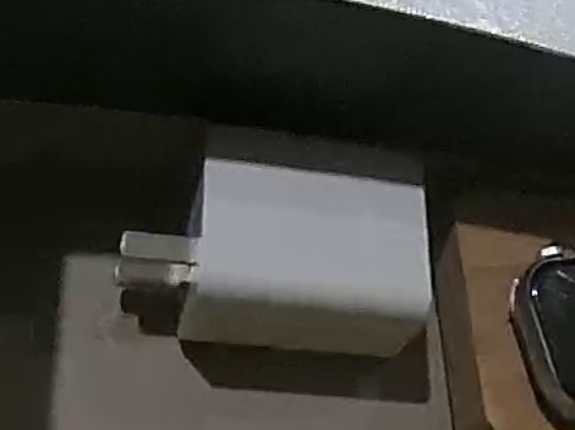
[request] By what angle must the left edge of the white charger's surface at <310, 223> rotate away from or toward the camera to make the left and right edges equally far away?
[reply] turn it away from the camera by 19°
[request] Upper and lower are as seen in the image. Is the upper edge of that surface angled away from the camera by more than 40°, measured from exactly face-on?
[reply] nope
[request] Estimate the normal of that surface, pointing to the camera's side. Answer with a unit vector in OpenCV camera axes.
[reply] [0.27, -0.47, -0.84]
